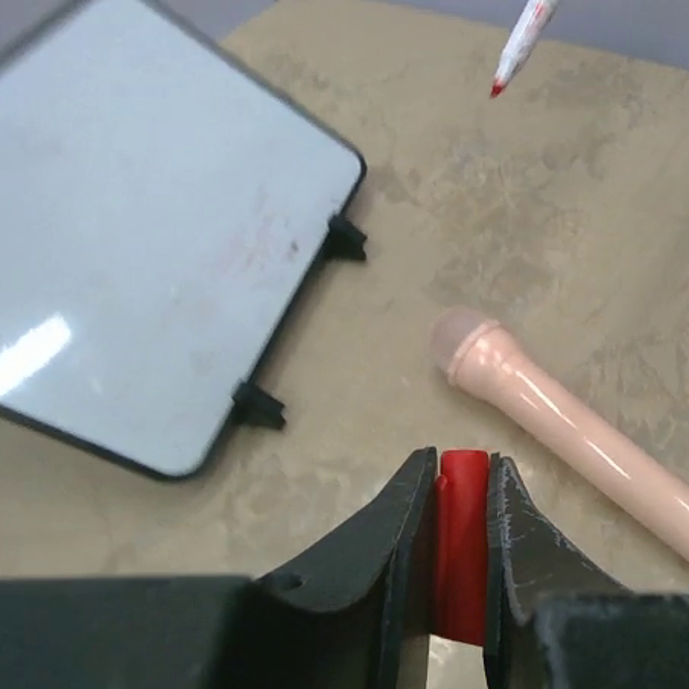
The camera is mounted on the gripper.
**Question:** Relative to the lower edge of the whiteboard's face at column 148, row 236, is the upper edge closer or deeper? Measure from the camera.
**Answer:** Deeper.

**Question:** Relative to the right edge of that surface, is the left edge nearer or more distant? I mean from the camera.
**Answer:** Nearer.

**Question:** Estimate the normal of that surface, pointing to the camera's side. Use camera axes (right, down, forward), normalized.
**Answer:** x=0.39, y=-0.36, z=-0.85

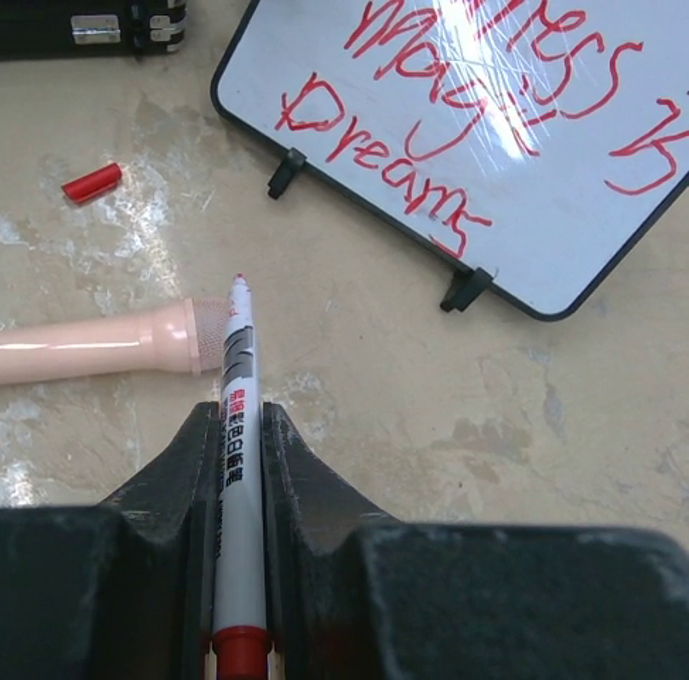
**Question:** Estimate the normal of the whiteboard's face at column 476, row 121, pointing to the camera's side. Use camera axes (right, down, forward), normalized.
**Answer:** x=-0.08, y=0.26, z=-0.96

